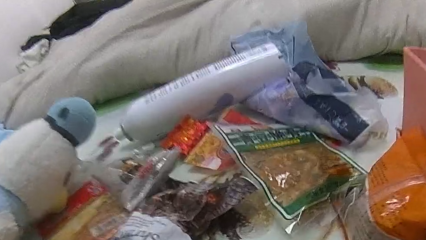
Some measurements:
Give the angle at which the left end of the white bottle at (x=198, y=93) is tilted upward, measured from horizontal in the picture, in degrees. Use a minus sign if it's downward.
-25
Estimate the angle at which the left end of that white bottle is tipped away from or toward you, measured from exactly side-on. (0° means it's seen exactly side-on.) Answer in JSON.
{"direction": "away", "degrees": 2}
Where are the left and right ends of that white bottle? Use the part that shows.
(x=116, y=137) and (x=284, y=57)
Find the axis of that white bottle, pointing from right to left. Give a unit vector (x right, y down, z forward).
(-0.90, 0.44, 0.02)
